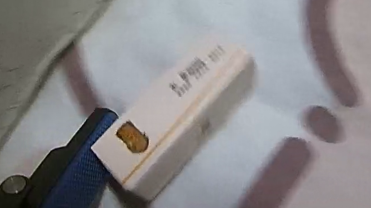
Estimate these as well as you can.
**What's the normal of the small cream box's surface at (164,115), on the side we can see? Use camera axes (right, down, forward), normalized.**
[-0.15, -0.37, -0.92]

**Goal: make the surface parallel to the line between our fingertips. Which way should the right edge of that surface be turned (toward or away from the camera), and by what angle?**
turn it toward the camera by 1°

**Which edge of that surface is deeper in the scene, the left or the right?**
the left edge

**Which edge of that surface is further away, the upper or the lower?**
the upper edge

